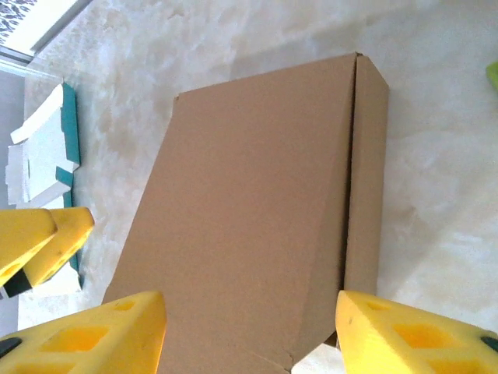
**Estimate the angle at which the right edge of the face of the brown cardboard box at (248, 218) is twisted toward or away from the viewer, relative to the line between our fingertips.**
Toward by 33 deg.

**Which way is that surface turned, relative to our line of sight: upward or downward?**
Up.

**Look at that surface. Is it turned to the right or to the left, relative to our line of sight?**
Left.

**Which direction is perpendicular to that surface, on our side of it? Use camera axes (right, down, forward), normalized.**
x=-0.55, y=-0.32, z=-0.77

